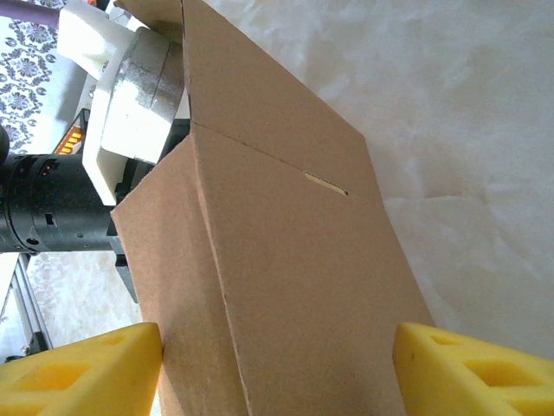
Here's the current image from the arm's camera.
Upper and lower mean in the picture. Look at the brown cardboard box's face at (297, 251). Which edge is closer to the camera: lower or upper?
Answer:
Lower.
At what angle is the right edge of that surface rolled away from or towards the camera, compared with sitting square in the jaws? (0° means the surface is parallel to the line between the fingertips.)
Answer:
Away by 50°.
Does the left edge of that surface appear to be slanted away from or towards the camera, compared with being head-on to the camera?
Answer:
Towards.
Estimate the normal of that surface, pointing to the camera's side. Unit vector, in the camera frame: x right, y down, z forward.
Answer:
(0.76, -0.39, -0.51)
